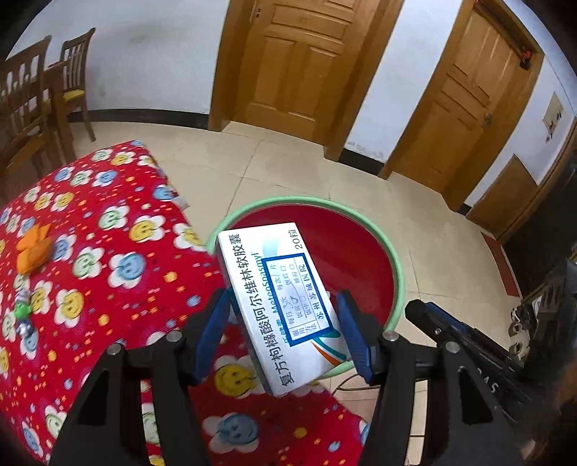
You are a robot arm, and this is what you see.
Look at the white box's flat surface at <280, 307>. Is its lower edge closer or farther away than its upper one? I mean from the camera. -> closer
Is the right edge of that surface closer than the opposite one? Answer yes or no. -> no
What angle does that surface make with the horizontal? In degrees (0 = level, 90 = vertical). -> 11°
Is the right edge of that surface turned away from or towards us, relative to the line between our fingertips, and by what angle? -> 20° away
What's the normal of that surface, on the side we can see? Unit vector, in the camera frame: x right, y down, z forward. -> x=0.36, y=-0.51, z=-0.78
